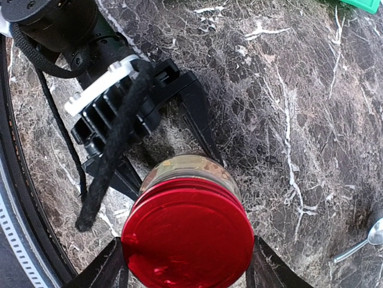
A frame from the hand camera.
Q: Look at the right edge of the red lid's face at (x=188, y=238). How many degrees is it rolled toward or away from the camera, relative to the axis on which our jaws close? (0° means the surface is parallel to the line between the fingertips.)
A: 1 degree toward.
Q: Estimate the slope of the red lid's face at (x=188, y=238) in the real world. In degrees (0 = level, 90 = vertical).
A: 3 degrees.
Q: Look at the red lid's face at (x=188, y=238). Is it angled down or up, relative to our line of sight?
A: Down.
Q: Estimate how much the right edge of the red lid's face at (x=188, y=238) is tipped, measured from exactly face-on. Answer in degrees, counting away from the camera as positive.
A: -1
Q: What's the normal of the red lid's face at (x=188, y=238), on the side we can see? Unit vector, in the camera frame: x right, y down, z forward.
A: [0.00, 0.07, -1.00]
